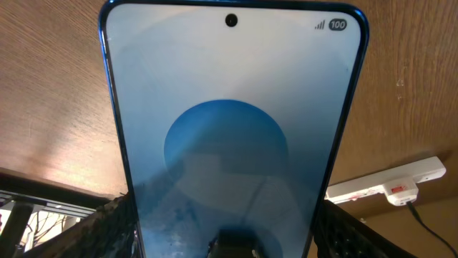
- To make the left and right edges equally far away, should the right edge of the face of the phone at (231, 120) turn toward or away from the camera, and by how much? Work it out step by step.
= Normal (right, down, forward): [-0.03, 0.40, -0.92]
Result: Turn it 1 deg away from the camera.
